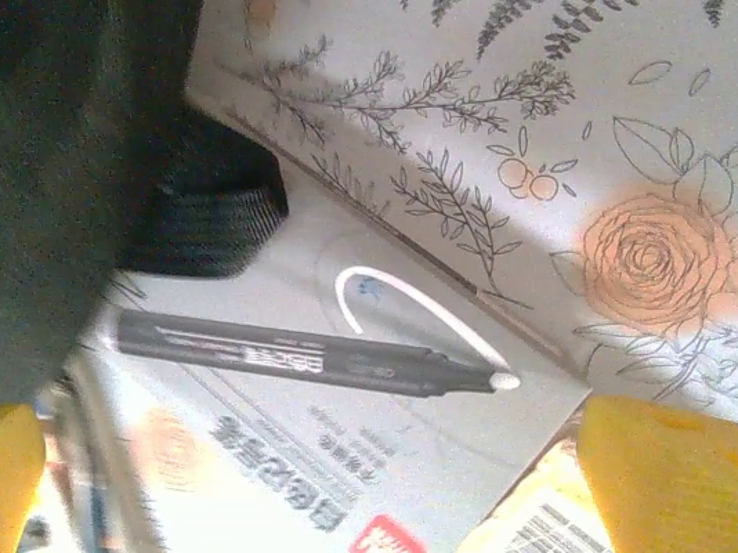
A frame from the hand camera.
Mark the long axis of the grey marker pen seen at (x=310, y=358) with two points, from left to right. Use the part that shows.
(x=108, y=328) and (x=518, y=387)

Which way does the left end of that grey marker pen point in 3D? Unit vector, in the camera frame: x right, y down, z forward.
x=-0.99, y=-0.09, z=0.13

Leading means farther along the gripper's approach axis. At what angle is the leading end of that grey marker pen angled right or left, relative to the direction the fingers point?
74 deg left

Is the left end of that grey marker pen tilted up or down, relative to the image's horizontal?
up

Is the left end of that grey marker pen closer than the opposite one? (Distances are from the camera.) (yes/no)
no

